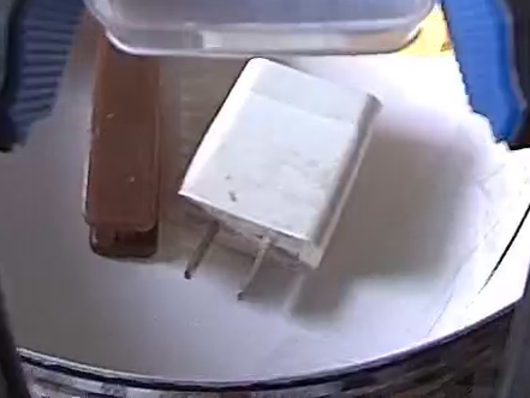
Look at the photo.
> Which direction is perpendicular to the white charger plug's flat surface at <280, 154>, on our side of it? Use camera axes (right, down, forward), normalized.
x=0.12, y=-0.45, z=-0.89
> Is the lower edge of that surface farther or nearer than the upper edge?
nearer
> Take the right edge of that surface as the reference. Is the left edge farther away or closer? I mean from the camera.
closer
